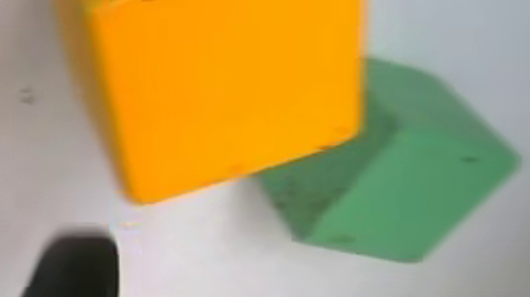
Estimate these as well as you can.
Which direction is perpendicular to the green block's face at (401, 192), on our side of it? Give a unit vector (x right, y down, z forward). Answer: (0.40, 0.62, -0.67)
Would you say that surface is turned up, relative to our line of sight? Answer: No.
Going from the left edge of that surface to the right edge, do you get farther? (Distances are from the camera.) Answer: Yes.
